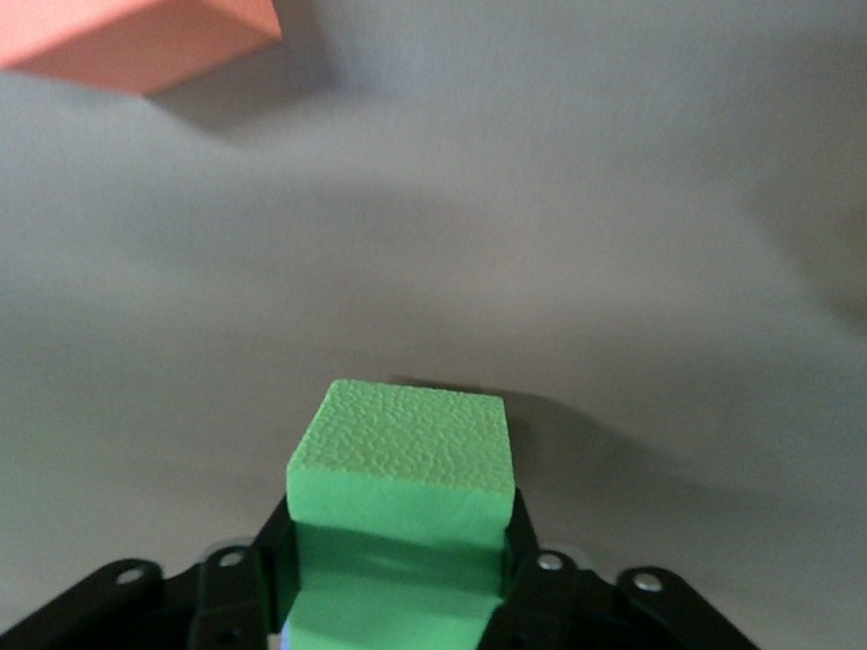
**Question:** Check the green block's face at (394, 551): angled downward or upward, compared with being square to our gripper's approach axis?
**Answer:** down

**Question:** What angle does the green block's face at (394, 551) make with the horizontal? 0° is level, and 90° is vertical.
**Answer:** 6°

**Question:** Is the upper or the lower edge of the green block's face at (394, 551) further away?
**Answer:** lower

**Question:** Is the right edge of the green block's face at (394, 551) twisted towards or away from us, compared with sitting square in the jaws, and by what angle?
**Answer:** towards by 4°

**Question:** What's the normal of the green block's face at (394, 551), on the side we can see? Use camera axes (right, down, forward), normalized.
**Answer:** [-0.07, 0.30, -0.95]

